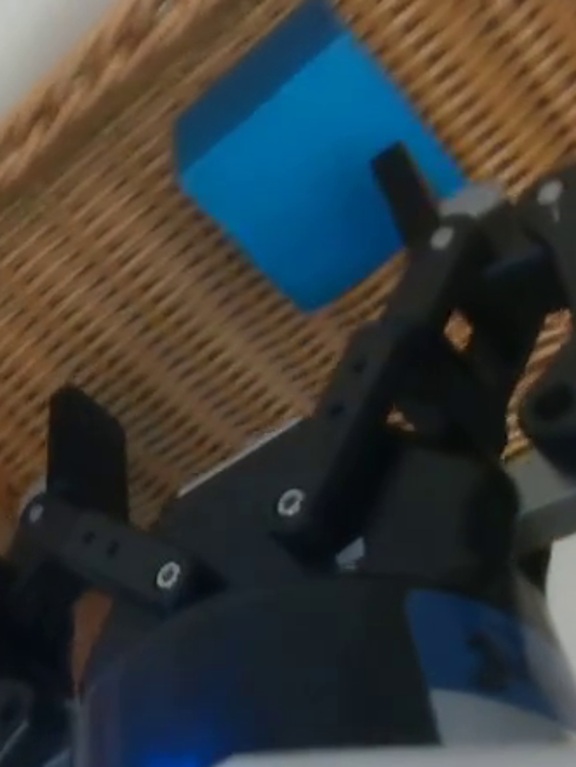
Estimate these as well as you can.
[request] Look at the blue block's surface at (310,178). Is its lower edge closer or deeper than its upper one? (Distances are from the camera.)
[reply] deeper
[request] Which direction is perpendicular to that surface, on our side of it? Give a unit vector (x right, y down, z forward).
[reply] x=0.05, y=0.53, z=-0.84
